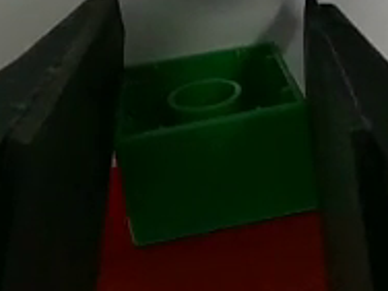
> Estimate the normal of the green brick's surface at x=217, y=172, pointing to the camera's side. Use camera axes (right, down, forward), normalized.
(0.06, 0.29, -0.96)
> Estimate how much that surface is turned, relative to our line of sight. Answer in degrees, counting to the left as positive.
-5
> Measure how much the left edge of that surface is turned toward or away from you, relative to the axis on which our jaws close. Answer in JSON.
{"direction": "toward", "degrees": 7}
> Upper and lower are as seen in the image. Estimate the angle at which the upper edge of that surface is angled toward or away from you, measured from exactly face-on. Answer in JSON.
{"direction": "toward", "degrees": 18}
